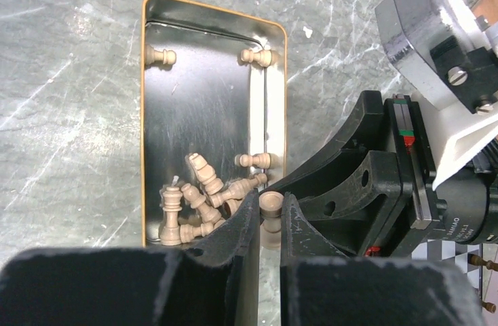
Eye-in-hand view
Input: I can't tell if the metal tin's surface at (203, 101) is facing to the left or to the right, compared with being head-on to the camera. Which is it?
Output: Right
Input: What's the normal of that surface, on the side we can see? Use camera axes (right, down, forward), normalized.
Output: [0.36, 0.03, -0.93]
